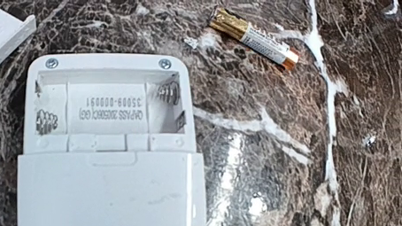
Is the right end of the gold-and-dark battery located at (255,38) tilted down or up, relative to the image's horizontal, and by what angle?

down by 30 deg

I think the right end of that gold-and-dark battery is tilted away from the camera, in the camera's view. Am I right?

yes

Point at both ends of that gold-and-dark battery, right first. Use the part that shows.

(296,64) and (212,15)

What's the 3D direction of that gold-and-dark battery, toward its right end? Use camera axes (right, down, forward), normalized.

[0.88, 0.42, 0.23]

